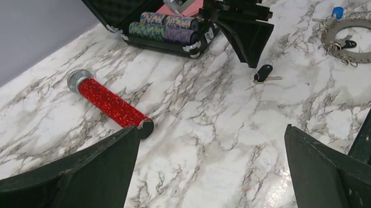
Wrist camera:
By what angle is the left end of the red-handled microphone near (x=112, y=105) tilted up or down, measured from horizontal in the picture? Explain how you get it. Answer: Ends: left (x=68, y=75); right (x=152, y=131)
Result: 34° up
